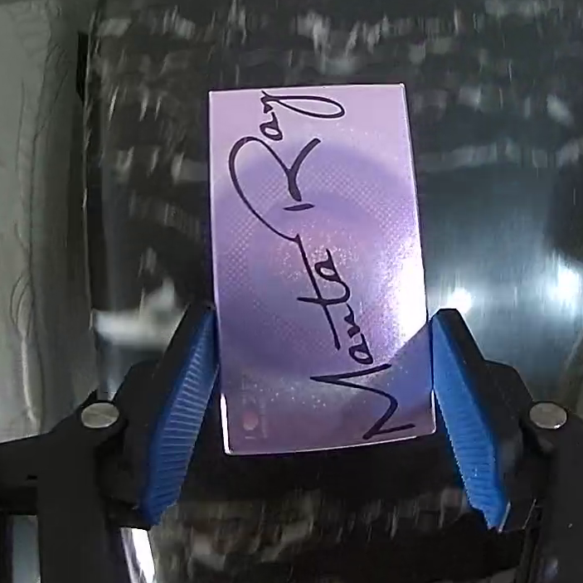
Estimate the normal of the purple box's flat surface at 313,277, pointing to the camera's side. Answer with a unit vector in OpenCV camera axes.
[0.02, -0.02, -1.00]
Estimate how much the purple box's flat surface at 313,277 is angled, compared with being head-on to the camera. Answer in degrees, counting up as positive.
3
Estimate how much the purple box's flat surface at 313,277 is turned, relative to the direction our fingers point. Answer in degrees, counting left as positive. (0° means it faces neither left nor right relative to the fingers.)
-4
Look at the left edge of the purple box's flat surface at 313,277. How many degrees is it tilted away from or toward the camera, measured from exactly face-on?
toward by 4°
